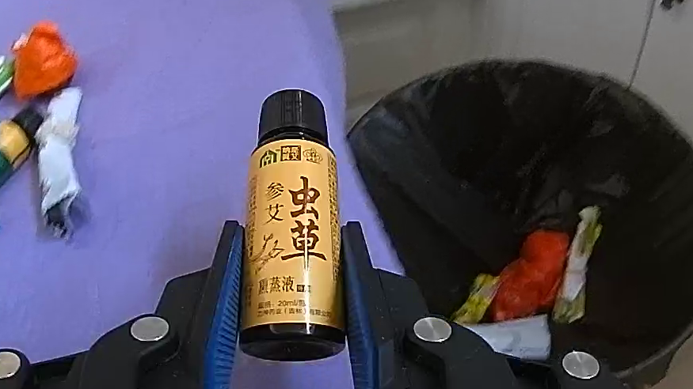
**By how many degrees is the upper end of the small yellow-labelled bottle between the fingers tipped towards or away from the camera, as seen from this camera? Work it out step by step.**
Ends: upper (x=288, y=89); lower (x=295, y=360)
Axis, lower to upper (right, down, forward): (-0.09, -0.84, 0.54)
Result: 32 degrees away

